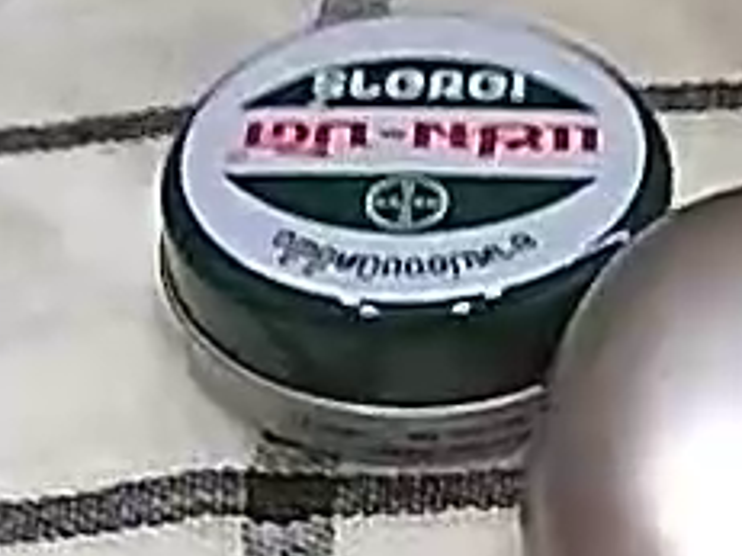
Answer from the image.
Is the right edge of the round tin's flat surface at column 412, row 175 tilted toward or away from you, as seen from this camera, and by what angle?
toward by 4 deg

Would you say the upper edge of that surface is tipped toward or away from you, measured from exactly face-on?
away

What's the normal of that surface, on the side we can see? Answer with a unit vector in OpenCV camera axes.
[-0.06, -0.74, -0.67]

